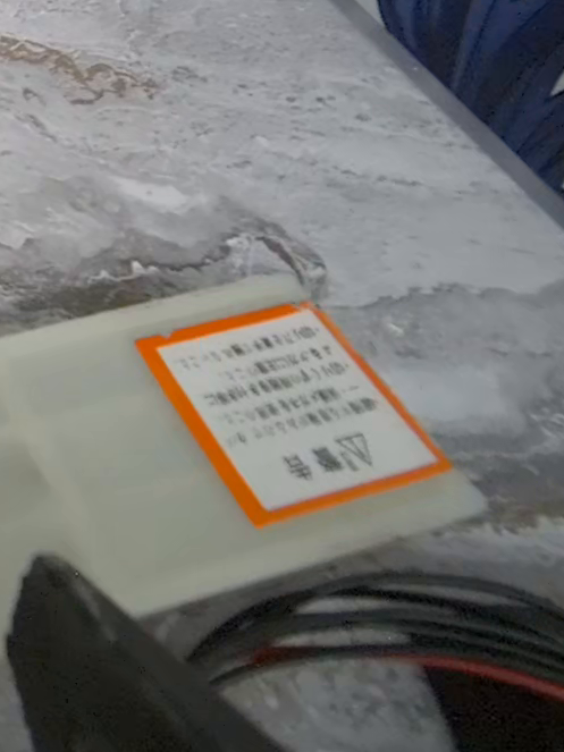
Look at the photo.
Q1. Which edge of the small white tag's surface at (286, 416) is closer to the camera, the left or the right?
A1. The left edge

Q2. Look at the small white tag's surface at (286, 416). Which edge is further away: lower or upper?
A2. The upper edge

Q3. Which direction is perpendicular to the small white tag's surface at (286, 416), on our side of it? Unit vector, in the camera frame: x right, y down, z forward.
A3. x=0.51, y=-0.50, z=-0.70

